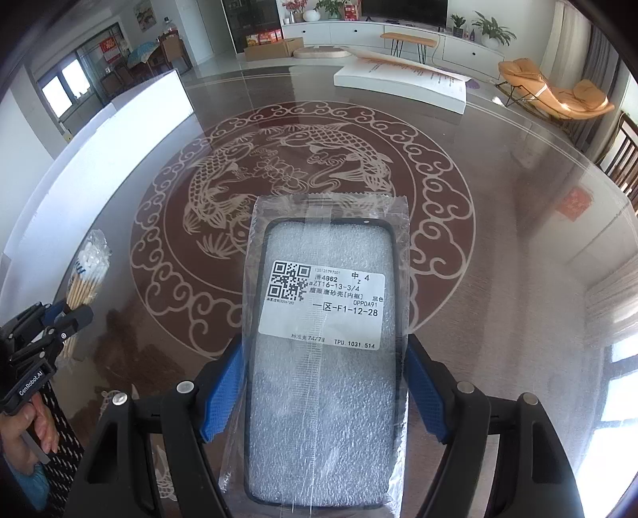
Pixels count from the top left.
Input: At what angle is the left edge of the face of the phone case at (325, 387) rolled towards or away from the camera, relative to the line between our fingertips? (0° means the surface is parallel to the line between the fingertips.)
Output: 3° away
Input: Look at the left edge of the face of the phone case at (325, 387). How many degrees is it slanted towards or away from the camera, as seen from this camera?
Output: 2° away
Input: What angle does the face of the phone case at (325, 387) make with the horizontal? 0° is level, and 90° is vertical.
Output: 5°
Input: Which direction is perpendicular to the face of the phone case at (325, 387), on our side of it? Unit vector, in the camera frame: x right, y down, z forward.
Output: (-0.06, -0.42, -0.91)
